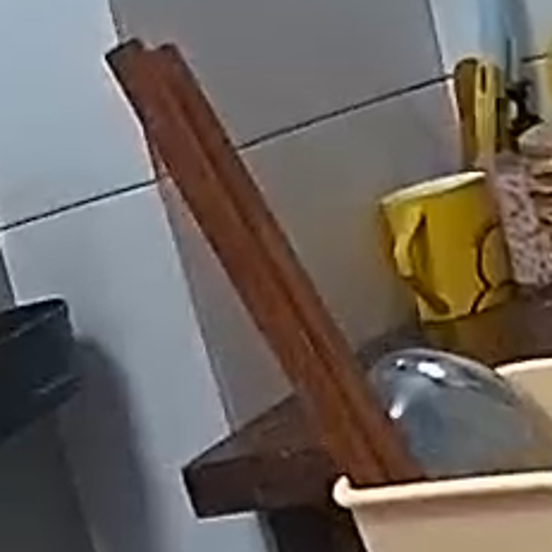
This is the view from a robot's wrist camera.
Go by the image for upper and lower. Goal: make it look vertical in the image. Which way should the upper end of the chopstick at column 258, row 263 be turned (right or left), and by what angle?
turn it right by 30 deg

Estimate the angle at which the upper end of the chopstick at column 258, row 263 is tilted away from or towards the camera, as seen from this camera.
0 deg

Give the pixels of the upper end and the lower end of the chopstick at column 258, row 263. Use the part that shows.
column 130, row 36 and column 390, row 492

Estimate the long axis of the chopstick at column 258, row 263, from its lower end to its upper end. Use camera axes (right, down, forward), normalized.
x=-0.50, y=-0.87, z=-0.01

